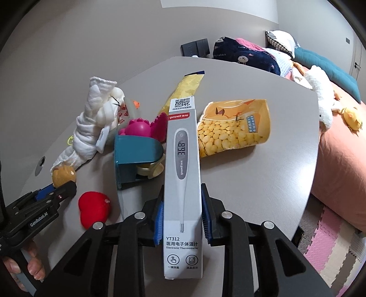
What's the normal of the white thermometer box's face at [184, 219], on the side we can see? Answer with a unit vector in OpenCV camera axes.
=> [-0.17, -0.51, -0.84]
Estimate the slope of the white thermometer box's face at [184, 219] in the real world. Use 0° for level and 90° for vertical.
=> 7°
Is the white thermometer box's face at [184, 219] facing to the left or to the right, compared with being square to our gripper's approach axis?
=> left
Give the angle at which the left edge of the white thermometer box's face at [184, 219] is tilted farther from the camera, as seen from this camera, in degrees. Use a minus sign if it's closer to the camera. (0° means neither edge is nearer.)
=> 9
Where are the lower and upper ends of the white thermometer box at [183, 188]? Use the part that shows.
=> [184, 279] and [181, 96]
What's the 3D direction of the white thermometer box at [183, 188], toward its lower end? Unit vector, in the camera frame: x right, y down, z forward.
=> [0.01, 0.86, -0.51]
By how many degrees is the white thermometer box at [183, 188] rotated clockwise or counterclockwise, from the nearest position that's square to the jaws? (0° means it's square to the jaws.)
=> 1° CCW
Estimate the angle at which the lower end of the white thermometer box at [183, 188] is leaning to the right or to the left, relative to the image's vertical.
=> 1° right
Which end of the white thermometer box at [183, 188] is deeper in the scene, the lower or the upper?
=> upper
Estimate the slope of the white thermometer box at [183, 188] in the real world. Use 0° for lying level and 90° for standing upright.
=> 8°
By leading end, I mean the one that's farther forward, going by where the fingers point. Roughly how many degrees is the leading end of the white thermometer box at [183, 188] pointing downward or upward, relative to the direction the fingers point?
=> 47° up
